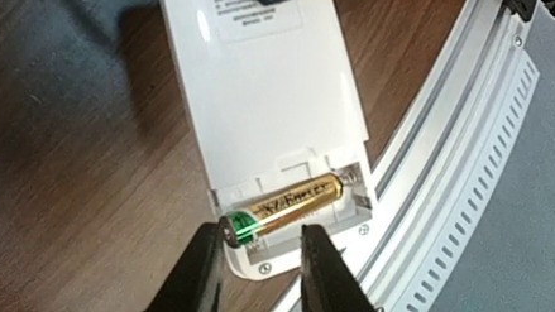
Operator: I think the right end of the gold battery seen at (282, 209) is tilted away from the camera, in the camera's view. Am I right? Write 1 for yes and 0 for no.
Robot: 1
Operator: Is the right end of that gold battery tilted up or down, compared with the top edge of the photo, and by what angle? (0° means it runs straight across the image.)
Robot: 23° up.
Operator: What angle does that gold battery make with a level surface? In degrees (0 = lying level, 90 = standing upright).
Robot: 3°.
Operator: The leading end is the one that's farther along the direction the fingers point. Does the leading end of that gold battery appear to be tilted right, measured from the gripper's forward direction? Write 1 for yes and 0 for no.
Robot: 1
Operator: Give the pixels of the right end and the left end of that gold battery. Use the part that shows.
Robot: (342, 182) and (222, 233)
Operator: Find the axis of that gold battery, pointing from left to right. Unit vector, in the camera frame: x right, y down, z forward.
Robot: (0.88, -0.35, 0.31)
